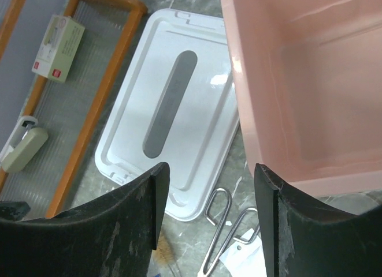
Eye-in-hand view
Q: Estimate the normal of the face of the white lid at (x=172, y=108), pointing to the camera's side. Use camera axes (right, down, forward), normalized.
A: x=-0.47, y=-0.14, z=-0.87
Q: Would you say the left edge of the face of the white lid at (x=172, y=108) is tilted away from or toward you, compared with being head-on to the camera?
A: Away.
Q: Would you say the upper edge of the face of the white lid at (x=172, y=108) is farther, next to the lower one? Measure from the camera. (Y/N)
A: Y
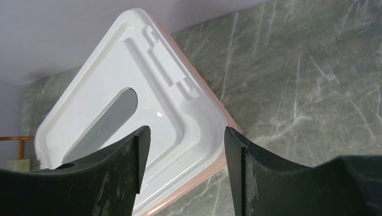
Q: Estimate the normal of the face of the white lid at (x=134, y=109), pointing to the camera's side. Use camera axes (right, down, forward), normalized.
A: x=-0.49, y=-0.09, z=-0.87
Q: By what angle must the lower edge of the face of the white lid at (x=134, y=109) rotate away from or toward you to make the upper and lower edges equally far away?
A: Turn it away from me by 7°.
